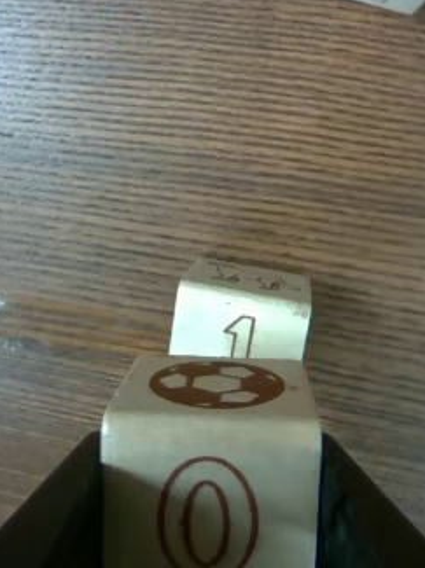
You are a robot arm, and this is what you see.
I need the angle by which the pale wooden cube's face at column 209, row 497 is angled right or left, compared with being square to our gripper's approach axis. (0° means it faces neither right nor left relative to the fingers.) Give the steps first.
Normal (right, down, forward): [-0.03, 0.08, -1.00]
Fingers: [0.01, -0.47, 0.89]
Result: left by 1 degree

